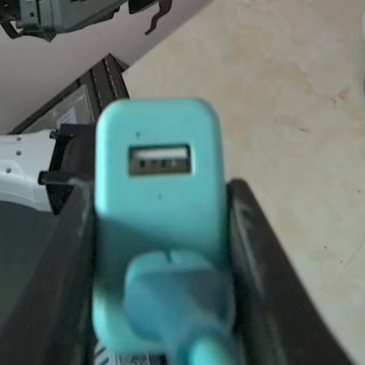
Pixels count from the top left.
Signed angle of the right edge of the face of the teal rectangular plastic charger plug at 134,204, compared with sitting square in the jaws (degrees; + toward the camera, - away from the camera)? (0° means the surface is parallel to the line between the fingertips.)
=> 1
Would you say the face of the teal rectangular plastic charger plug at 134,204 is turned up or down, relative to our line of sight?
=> Down
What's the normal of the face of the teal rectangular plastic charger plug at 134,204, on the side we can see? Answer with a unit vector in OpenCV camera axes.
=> [0.03, 0.13, -0.99]
